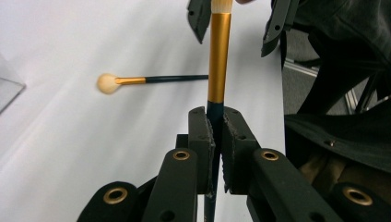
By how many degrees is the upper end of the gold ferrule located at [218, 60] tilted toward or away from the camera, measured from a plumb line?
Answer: away by 28 degrees
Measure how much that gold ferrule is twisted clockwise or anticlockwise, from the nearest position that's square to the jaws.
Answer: clockwise by 1 degree
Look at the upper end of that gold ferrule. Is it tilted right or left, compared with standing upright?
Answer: left
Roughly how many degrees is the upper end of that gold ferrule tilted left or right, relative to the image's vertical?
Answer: right by 3 degrees
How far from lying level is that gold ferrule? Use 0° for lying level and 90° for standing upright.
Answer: 57 degrees
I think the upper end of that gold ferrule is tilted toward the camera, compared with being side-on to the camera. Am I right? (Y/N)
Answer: Y
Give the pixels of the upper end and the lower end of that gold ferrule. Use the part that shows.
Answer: [221, 13] and [215, 102]
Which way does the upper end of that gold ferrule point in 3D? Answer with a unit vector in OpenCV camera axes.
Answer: x=0.01, y=-0.90, z=-0.44
